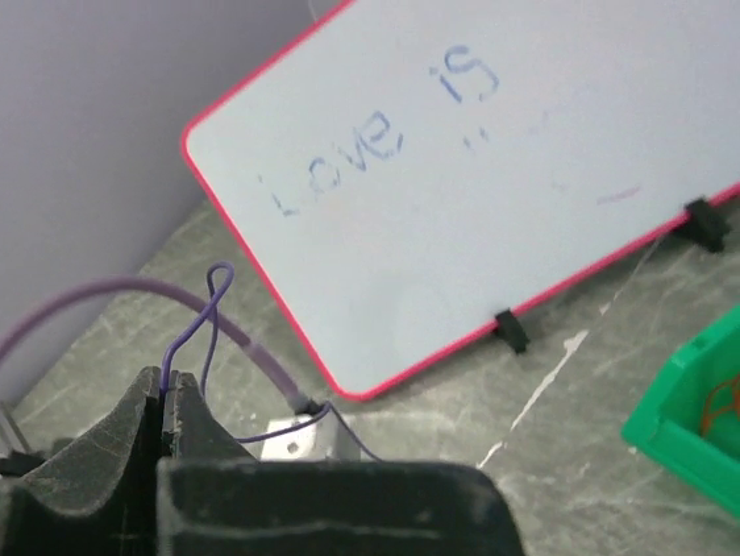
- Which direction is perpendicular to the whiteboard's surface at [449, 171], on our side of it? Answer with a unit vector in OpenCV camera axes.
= x=-0.02, y=0.00, z=-1.00
